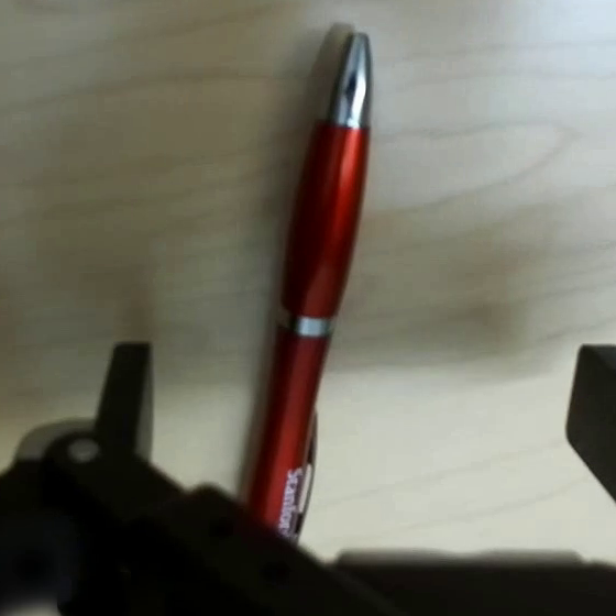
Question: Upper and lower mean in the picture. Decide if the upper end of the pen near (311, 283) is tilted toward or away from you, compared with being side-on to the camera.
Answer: toward

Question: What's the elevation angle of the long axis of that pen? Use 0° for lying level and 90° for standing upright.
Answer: 1°

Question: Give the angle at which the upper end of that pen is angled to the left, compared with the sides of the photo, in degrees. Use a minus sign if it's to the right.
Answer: -10

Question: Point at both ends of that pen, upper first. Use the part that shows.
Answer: (357, 32) and (266, 530)

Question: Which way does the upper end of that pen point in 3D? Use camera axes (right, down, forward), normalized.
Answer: [0.16, -0.88, -0.44]

